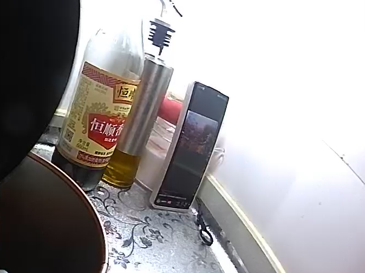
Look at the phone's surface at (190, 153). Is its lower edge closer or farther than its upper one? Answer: farther
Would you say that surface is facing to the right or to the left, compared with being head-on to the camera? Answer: right
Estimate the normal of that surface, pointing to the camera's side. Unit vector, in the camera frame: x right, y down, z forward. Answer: [0.63, 0.35, -0.69]
